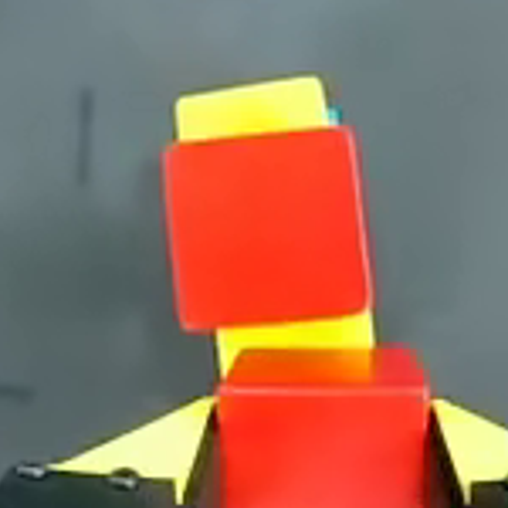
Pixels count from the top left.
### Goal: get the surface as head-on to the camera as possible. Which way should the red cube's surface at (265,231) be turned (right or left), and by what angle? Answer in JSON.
{"turn": "right", "degrees": 5}

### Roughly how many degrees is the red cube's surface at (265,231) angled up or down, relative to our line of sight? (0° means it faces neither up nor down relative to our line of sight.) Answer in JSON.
{"direction": "up", "degrees": 1}

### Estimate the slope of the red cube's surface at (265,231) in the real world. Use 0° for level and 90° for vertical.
1°

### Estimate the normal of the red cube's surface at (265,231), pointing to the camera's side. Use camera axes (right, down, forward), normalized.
[-0.10, 0.01, -0.99]

